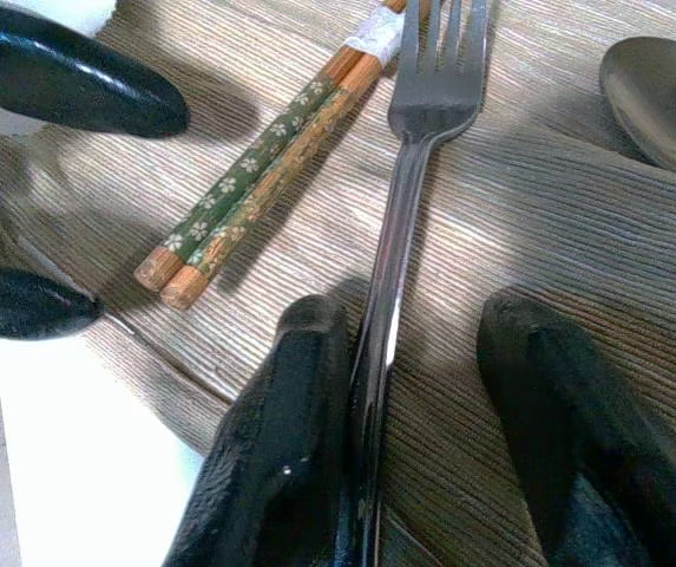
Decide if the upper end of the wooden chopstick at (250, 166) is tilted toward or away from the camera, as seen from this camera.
away
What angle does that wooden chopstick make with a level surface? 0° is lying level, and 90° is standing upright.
2°
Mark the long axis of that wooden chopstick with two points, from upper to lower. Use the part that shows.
(356, 46) and (145, 287)
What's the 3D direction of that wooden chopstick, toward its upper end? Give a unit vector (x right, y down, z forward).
x=0.55, y=-0.79, z=0.29
